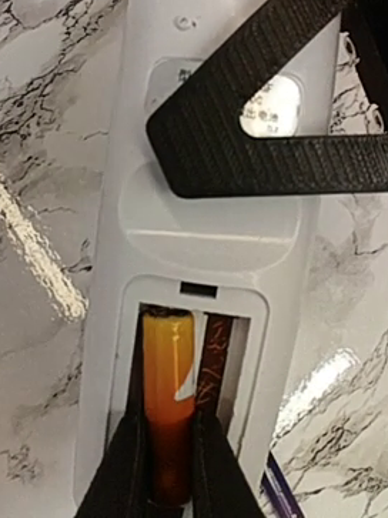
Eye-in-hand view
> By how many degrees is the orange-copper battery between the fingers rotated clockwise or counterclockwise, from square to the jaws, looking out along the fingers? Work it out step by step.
Ends: upper (165, 308); lower (173, 505)
Axis, lower to upper (right, down, forward): [-0.03, -0.99, -0.16]
Fingers: [-0.05, -0.54, 0.84]
Result: CCW by 1 degree
